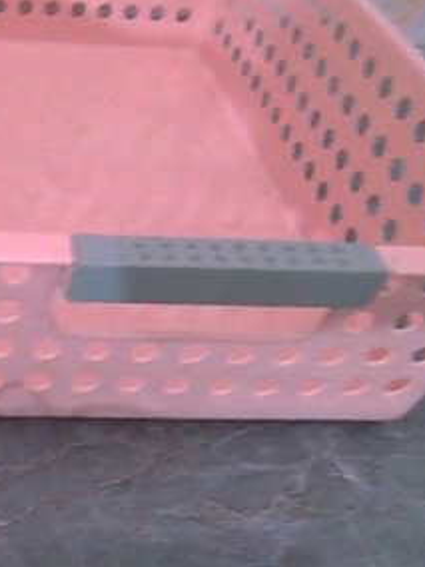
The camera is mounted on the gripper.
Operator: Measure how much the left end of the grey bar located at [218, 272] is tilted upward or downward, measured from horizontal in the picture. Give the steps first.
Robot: Ends: left [69, 269]; right [386, 276]
Result: 1 degree upward
